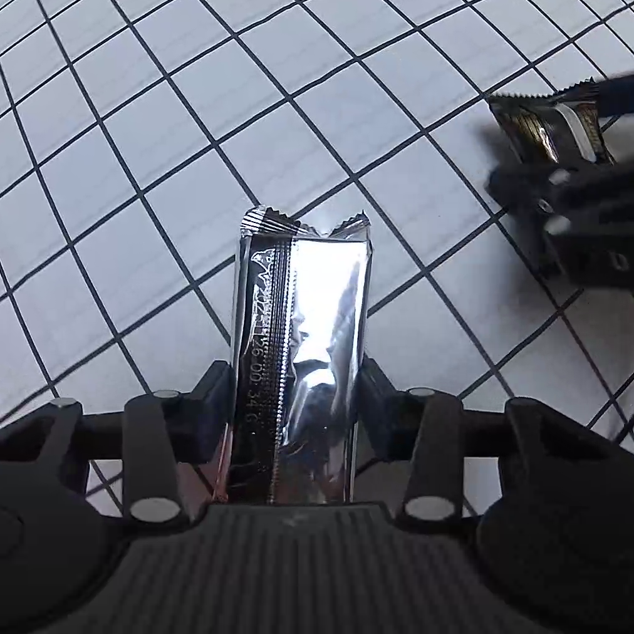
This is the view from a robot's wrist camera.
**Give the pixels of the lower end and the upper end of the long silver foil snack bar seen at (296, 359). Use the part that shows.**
(287, 506) and (305, 209)

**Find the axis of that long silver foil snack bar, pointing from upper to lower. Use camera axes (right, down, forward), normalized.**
(-0.05, 1.00, -0.06)

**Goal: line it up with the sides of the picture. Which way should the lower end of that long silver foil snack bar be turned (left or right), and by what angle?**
Turn it right by 3 degrees.

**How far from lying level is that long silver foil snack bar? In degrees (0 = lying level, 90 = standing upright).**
3 degrees.

